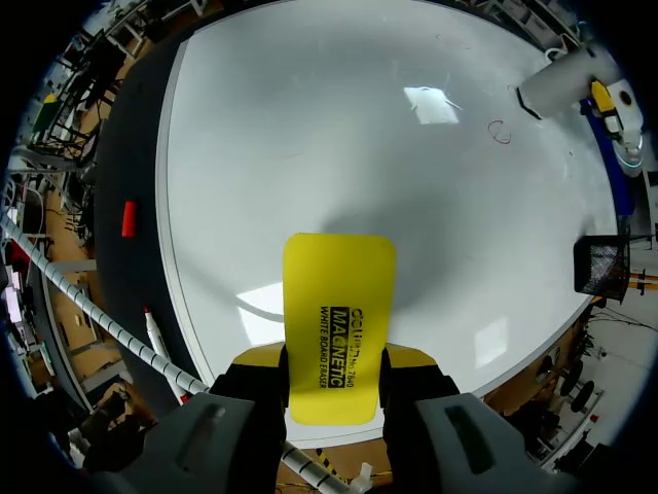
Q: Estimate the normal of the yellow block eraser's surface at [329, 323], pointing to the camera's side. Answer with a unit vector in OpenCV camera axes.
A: [0.00, 0.00, -1.00]
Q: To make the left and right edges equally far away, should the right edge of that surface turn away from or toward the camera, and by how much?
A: 0°
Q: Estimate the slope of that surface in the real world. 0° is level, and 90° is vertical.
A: 1°
